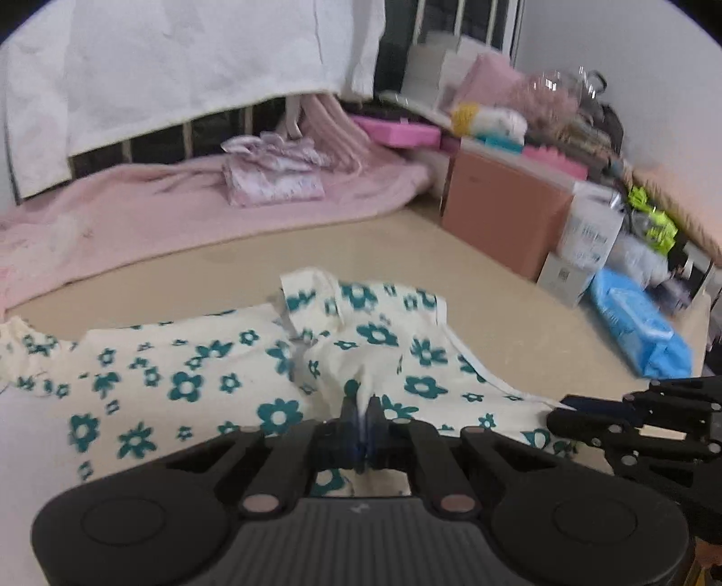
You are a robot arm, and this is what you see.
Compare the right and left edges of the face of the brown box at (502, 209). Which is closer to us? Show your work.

Normal (right, down, forward): (-0.82, 0.19, -0.54)
Result: right

